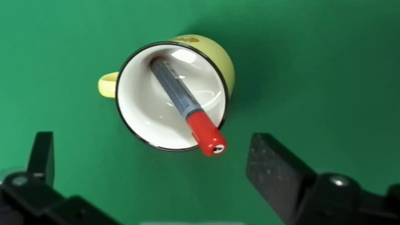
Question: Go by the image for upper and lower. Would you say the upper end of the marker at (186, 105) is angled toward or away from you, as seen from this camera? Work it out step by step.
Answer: Ends: upper (155, 59); lower (220, 154)
Axis, lower to upper (right, down, forward): (-0.43, -0.65, 0.62)
Result: Away from me

